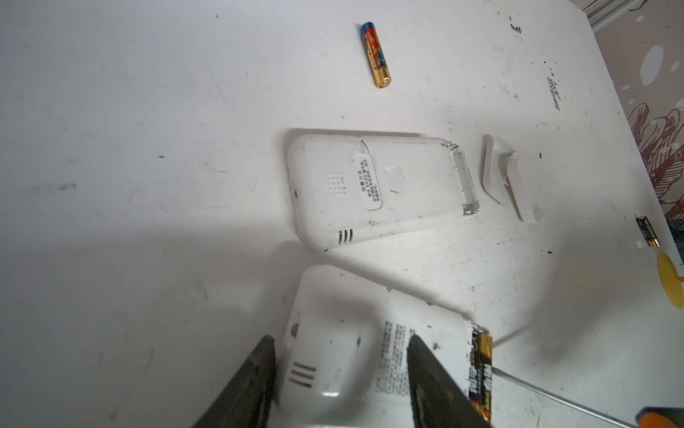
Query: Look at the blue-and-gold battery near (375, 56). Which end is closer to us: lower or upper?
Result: the lower end
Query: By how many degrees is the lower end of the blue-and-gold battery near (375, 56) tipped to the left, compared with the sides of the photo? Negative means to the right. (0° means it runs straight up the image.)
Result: -17
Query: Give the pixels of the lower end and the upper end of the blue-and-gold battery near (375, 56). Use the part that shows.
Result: (385, 87) and (365, 23)
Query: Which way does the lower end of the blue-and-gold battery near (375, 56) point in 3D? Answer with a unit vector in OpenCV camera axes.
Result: x=0.27, y=0.96, z=-0.09
